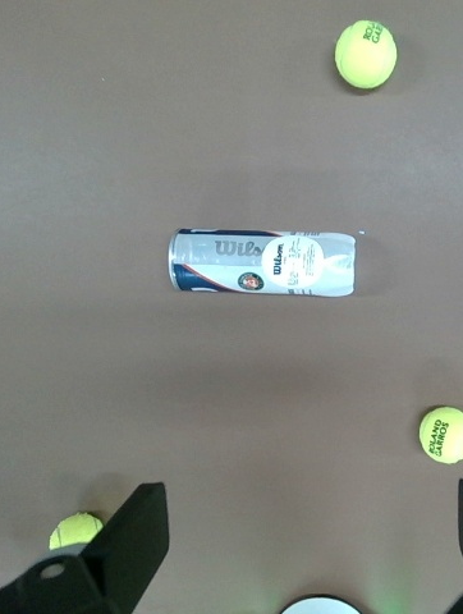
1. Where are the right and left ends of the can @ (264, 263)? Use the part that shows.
(354, 264) and (169, 262)
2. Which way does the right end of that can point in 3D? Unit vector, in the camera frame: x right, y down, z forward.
[0.97, 0.02, -0.24]
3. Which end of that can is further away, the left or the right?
Left
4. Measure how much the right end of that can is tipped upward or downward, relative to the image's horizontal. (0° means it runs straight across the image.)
1° down
